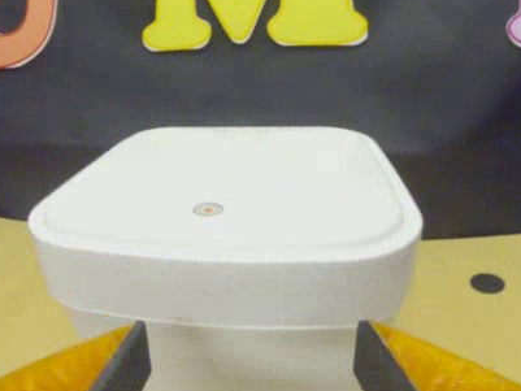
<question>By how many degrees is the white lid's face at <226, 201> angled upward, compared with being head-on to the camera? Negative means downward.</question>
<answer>63</answer>
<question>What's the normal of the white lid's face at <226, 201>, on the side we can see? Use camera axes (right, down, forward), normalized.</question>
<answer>x=-0.02, y=-0.90, z=-0.44</answer>
